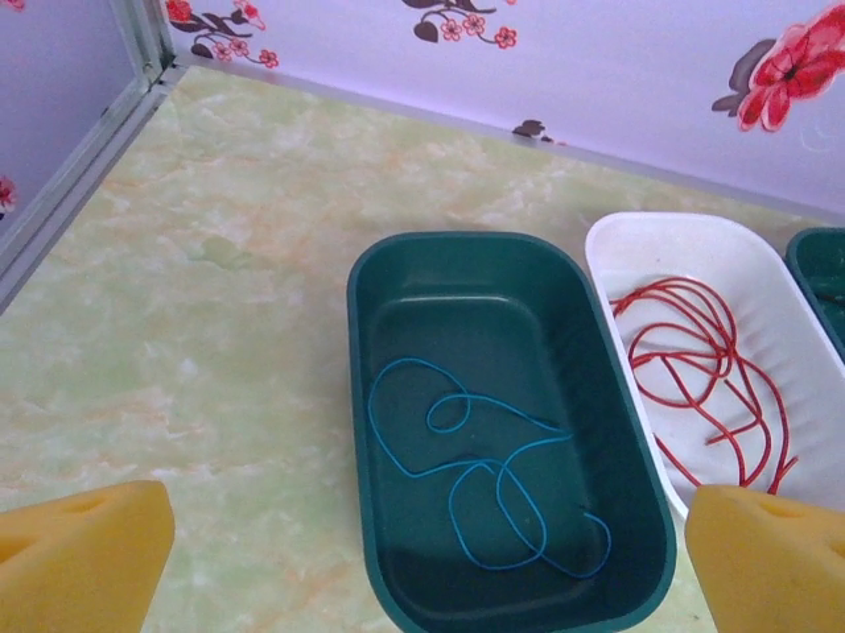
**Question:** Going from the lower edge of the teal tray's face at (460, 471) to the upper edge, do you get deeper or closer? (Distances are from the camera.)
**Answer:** deeper

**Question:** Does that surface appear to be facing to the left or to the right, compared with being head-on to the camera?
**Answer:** to the right

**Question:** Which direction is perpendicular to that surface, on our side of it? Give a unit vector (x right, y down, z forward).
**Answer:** x=0.15, y=-0.52, z=-0.84

